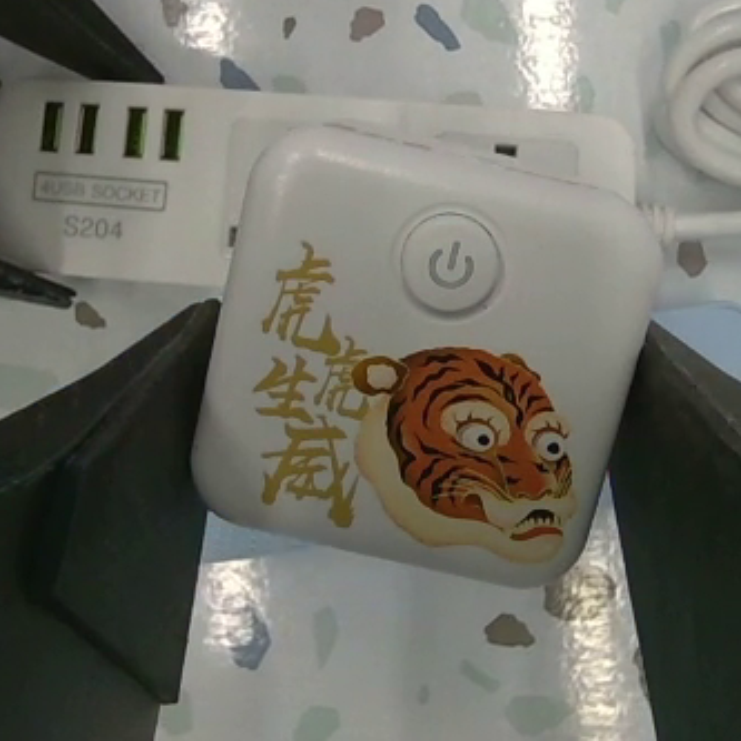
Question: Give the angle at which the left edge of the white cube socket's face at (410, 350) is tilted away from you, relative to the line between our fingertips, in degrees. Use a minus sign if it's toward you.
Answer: 1

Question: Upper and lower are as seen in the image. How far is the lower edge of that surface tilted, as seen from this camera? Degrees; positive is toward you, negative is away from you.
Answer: -16

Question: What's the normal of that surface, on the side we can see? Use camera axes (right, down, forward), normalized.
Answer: (-0.07, 0.30, -0.95)

